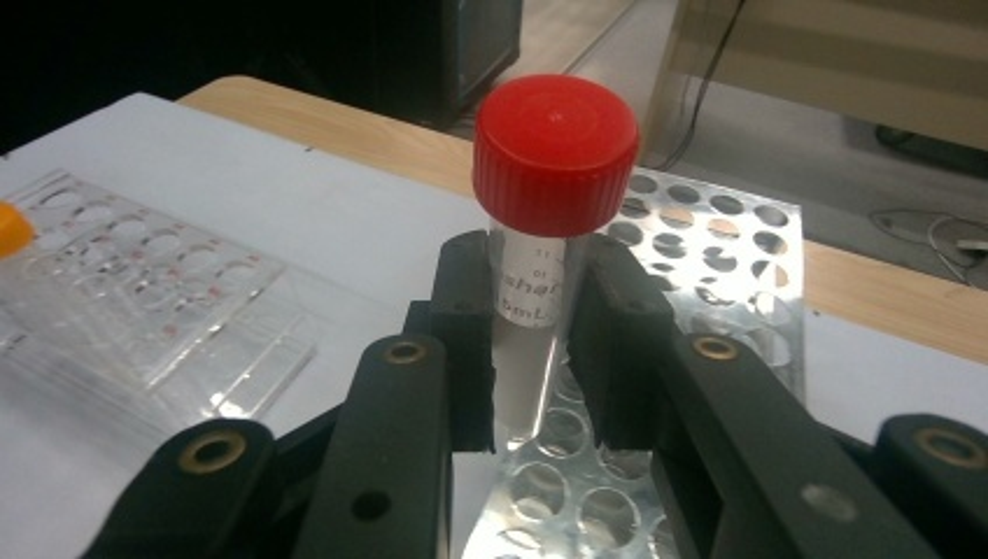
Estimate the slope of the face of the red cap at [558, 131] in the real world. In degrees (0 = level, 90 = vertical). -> 15 degrees.
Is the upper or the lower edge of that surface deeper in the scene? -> The upper edge.
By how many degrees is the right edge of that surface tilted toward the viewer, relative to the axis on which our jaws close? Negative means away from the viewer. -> 0
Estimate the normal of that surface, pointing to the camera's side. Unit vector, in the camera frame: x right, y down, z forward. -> x=0.01, y=-0.48, z=-0.88
